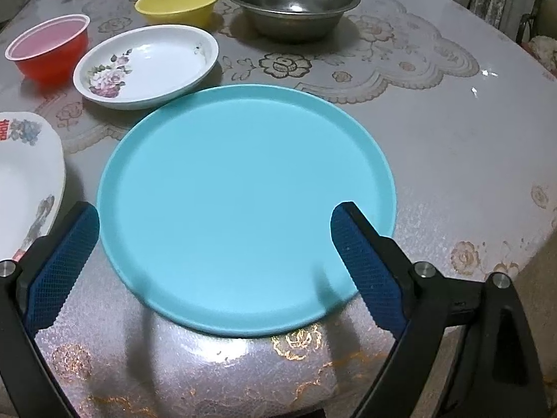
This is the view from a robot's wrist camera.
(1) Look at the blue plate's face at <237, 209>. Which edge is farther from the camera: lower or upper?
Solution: Upper
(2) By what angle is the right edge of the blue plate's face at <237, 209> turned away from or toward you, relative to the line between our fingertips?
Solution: 4 degrees toward
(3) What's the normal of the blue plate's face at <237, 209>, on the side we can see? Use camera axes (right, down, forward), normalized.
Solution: [0.09, -0.50, -0.86]
